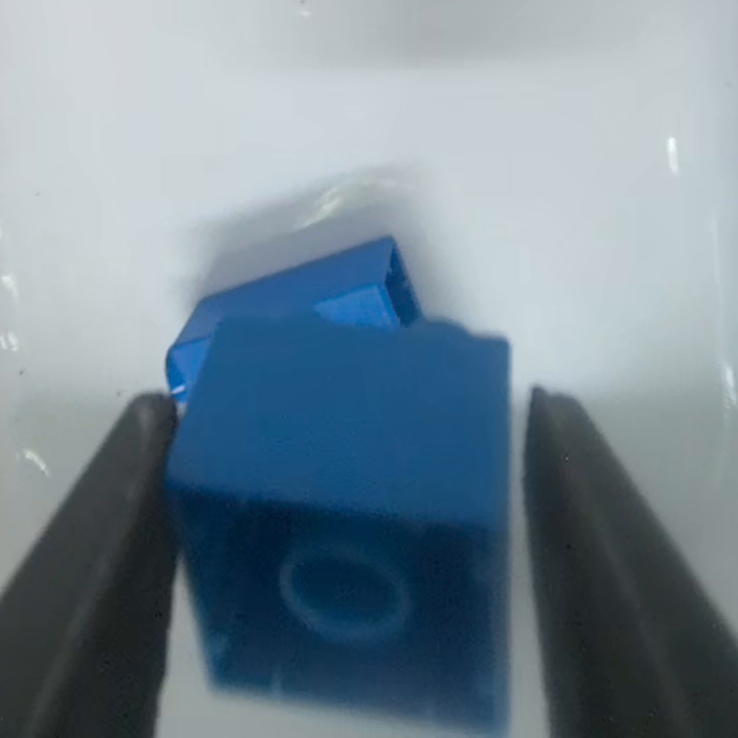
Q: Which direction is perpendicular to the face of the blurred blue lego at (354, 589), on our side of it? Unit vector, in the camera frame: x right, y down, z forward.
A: x=-0.13, y=0.72, z=-0.68
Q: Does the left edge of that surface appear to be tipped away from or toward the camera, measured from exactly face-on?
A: away from the camera
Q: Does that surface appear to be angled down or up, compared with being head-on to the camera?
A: down
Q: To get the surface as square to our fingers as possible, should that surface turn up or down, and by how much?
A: turn it 4 degrees down
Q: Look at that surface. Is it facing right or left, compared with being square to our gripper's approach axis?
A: left
